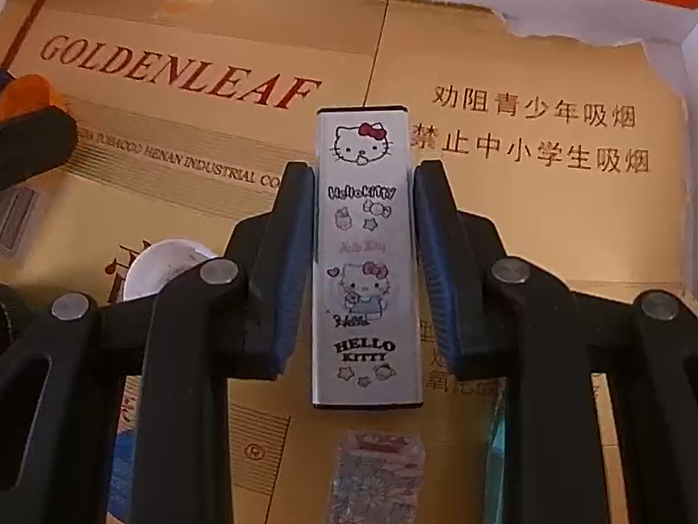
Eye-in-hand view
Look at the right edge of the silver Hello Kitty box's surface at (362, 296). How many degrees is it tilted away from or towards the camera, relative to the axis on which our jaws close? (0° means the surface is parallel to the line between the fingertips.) Towards the camera by 1 degree
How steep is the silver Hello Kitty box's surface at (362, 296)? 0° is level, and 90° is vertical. 7 degrees
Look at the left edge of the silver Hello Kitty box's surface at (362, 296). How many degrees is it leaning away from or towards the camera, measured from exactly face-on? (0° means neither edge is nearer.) Away from the camera by 1 degree
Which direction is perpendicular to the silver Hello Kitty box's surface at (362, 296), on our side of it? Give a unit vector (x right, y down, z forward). x=-0.05, y=-0.04, z=-1.00
